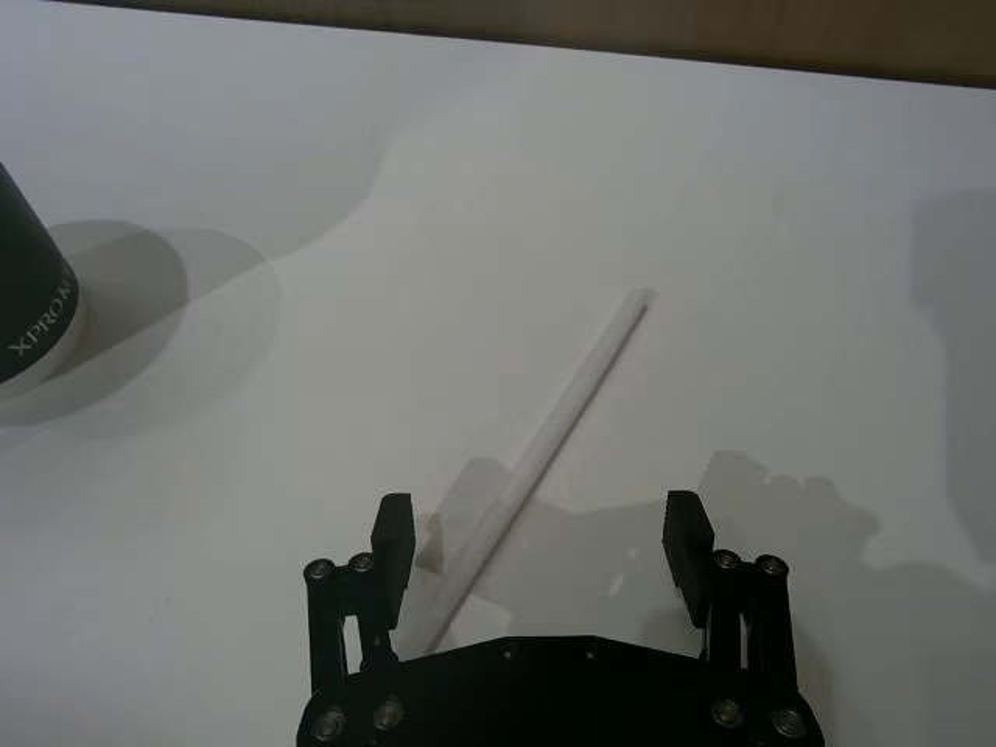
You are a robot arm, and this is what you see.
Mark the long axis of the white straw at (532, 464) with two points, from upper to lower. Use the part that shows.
(646, 288) and (411, 651)

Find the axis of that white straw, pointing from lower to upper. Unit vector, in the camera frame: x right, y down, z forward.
x=0.53, y=-0.71, z=0.46

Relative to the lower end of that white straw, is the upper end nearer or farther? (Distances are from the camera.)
farther

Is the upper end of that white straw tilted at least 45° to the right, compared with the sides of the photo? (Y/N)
N

